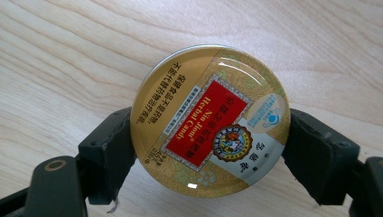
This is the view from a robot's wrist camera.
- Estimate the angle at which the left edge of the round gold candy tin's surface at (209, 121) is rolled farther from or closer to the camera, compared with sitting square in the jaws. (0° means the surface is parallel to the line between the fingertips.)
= 1 degree farther from the camera
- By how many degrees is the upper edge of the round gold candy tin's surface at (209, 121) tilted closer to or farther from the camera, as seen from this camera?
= 16 degrees closer to the camera
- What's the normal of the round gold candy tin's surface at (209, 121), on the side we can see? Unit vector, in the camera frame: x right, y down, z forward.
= (-0.01, 0.21, -0.98)
